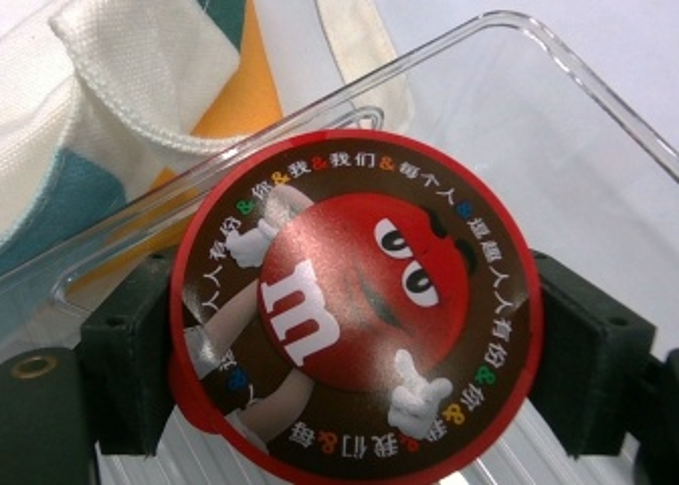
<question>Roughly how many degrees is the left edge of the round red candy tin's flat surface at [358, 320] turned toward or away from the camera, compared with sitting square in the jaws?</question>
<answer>0°</answer>
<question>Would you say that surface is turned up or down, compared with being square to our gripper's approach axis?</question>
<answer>Up</answer>
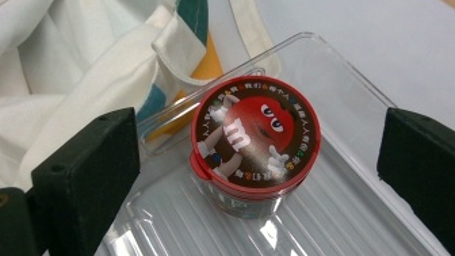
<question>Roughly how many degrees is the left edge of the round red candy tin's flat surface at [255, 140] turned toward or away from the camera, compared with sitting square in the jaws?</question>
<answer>1° away from the camera</answer>
